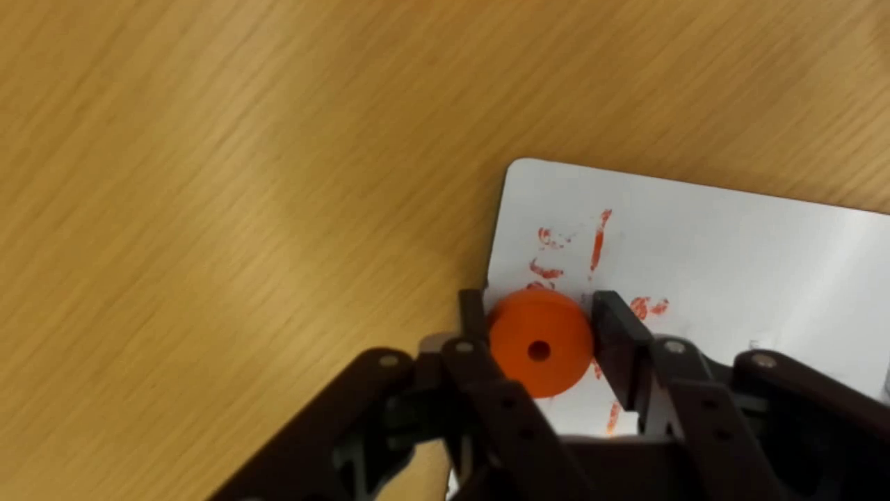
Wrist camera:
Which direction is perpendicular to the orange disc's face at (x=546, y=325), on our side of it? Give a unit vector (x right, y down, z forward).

(0.00, 0.23, -0.97)

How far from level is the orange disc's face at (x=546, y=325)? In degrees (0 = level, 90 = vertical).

3°

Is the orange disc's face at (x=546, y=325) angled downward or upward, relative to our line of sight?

down

